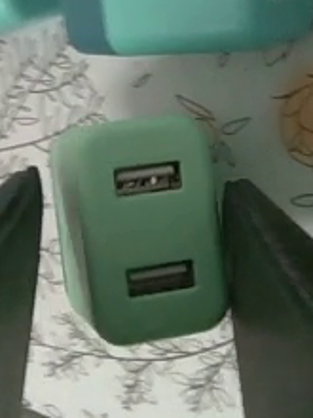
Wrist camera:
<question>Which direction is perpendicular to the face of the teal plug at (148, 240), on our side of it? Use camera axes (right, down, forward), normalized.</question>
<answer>(0.17, 0.17, -0.97)</answer>
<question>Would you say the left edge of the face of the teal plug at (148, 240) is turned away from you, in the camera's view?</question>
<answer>no</answer>
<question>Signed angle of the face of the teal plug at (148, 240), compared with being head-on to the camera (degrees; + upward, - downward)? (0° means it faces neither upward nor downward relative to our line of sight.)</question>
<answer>-12</answer>
